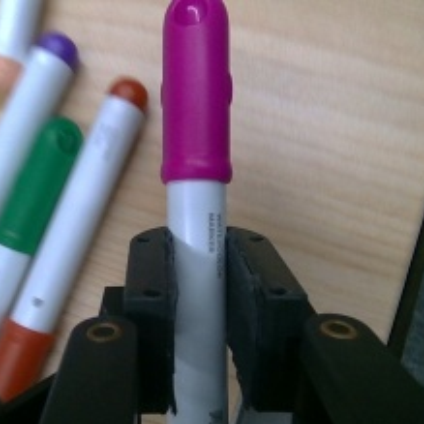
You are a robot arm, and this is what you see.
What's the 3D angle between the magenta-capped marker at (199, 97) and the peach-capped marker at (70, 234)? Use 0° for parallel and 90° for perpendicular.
21°
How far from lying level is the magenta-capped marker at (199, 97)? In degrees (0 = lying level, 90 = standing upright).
6°
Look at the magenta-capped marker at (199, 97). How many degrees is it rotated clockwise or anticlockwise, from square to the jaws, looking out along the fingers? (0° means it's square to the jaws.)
1° clockwise
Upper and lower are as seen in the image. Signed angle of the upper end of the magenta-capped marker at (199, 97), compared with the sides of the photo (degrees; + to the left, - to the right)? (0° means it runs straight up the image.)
-1
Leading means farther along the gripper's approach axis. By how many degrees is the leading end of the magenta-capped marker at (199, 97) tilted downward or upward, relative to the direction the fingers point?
73° up
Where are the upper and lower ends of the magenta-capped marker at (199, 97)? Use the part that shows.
(201, 0) and (197, 183)
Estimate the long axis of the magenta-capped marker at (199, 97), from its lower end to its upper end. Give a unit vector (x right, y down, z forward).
(0.02, -1.00, 0.03)
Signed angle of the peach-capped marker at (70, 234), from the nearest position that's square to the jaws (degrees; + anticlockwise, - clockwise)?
-23
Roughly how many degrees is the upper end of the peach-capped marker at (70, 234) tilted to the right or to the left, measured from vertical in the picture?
22° right
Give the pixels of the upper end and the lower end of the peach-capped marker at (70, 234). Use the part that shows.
(134, 80) and (2, 399)
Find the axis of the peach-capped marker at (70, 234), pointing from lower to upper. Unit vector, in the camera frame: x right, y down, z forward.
(0.35, -0.92, 0.17)
